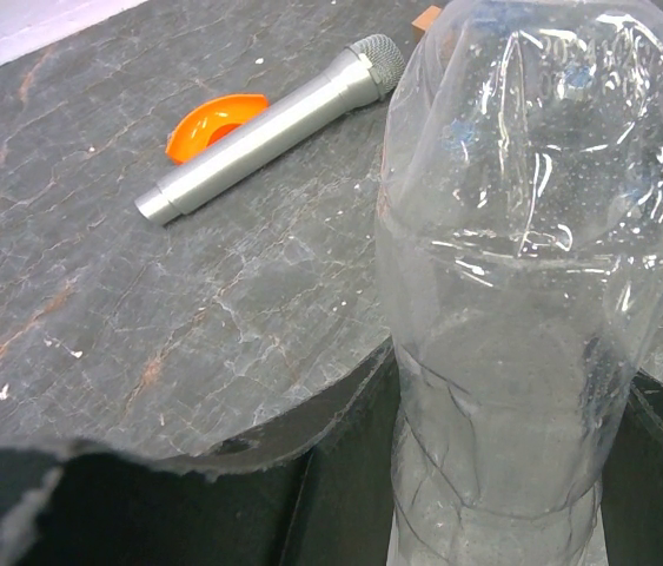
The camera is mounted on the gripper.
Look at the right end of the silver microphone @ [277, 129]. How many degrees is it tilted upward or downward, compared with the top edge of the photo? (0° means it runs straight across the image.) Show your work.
Ends: right [399, 50]; left [145, 216]
Result: 33° up
